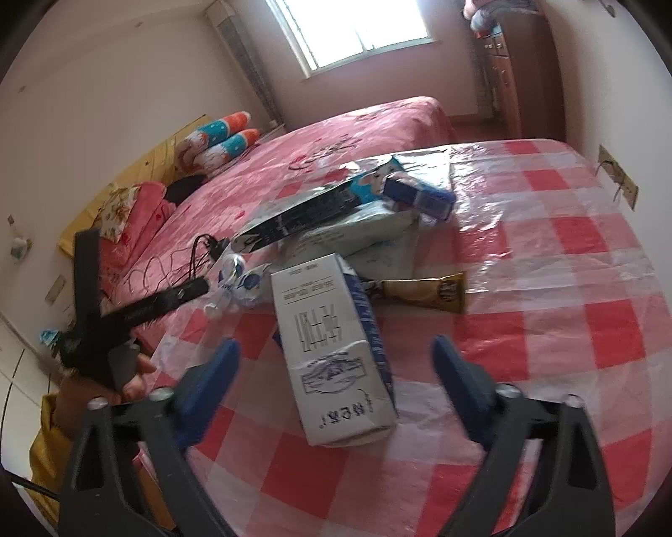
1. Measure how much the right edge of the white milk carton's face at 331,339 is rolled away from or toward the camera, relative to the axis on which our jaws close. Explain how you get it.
Normal (right, down, forward): (-0.20, -0.59, -0.78)
Line between the fingertips: (1.00, 0.00, -0.01)
Result: toward the camera by 12°
